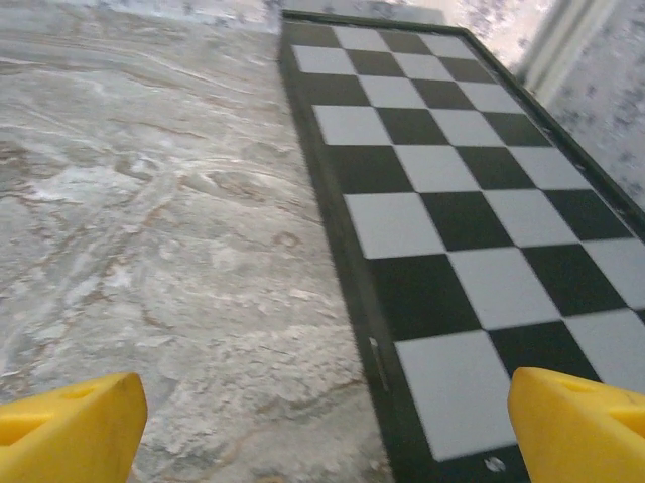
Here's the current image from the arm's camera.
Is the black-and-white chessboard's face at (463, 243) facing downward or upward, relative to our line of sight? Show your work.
Normal (right, down, forward): [0.15, -0.62, -0.77]
Result: up
